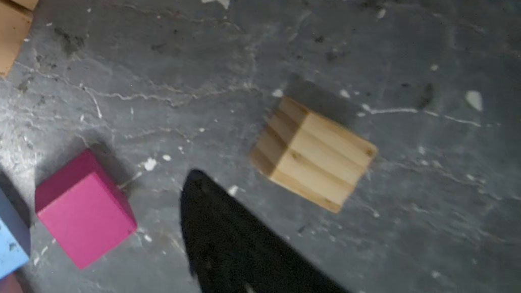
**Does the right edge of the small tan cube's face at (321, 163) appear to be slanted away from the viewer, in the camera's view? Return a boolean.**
True

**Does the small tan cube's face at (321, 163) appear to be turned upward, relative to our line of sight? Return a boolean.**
False

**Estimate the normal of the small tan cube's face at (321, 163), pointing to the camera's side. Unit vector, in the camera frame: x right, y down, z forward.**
[0.49, 0.45, -0.74]

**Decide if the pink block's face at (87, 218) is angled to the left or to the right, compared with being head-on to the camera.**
To the right

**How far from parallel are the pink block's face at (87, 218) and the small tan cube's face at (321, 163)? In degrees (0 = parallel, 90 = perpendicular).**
1°

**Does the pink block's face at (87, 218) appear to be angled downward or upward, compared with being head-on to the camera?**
Downward

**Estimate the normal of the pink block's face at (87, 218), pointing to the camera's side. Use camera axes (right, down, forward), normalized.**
[0.50, 0.43, -0.75]

